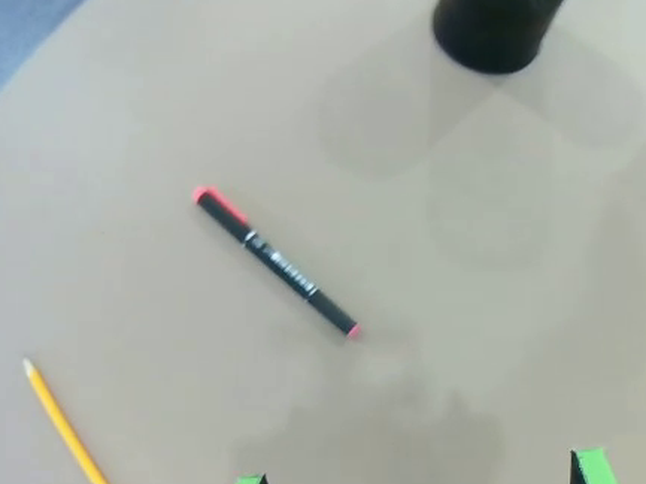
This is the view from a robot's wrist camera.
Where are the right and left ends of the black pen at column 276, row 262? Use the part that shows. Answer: column 356, row 334 and column 197, row 188
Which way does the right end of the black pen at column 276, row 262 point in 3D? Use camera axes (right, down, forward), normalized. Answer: [0.73, 0.65, -0.22]
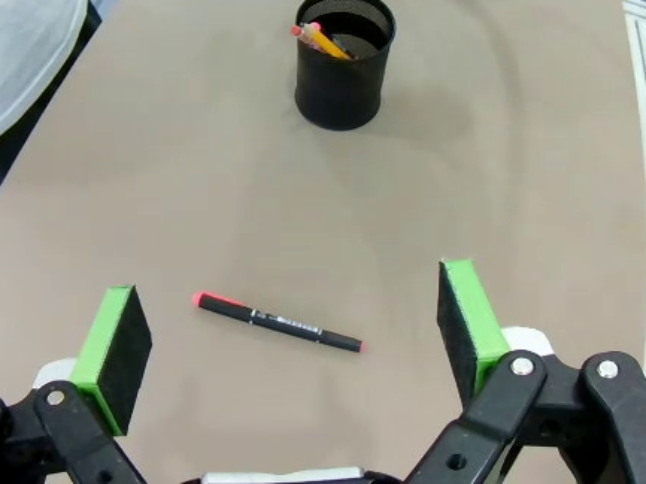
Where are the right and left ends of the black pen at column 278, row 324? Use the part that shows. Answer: column 363, row 348 and column 194, row 296
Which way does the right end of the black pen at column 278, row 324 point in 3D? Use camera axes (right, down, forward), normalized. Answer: [0.96, 0.27, -0.06]
